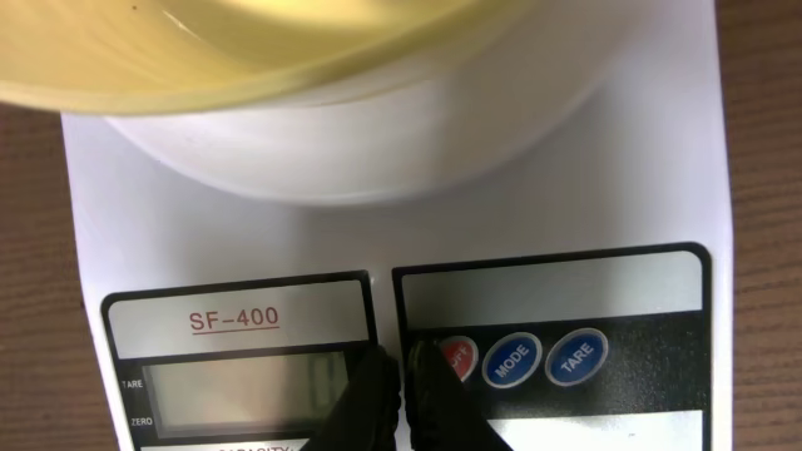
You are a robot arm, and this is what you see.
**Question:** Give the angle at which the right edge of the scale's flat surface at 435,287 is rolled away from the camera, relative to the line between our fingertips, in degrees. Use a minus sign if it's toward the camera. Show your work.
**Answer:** Normal (right, down, forward): (-0.09, 0.13, -0.99)
Line between the fingertips: (1.00, 0.01, -0.01)
Result: -5

